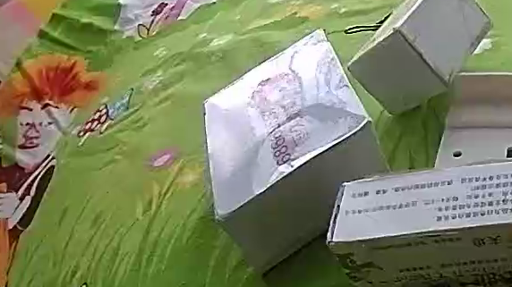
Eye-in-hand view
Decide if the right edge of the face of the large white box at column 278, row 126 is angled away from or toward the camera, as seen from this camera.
toward
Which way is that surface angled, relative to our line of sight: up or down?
up
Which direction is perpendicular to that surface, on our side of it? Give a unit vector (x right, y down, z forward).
(-0.47, -0.70, -0.55)
